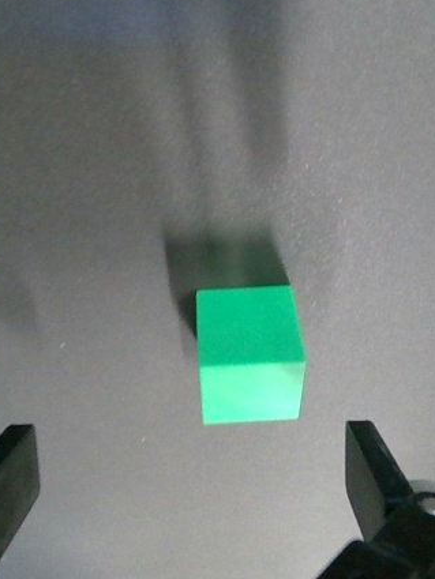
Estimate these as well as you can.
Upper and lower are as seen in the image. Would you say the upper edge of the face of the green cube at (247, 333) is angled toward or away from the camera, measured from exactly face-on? Away from the camera
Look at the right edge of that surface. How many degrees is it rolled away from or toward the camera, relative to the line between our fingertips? Toward the camera by 1°
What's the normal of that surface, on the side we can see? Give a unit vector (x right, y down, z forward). x=-0.04, y=-0.66, z=-0.75
